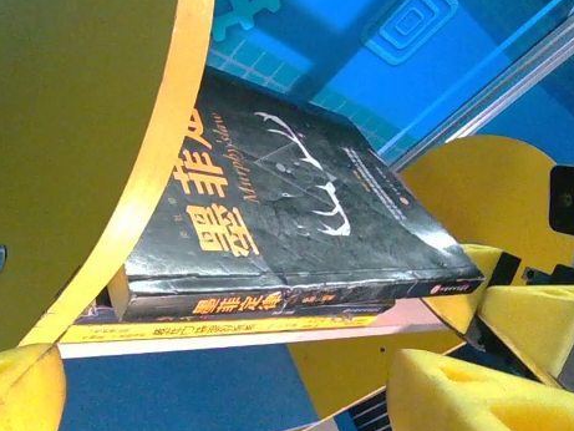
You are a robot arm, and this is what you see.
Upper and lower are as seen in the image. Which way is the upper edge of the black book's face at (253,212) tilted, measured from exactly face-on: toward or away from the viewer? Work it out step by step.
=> Normal (right, down, forward): [0.57, -0.63, -0.53]
Result: Away from the viewer.
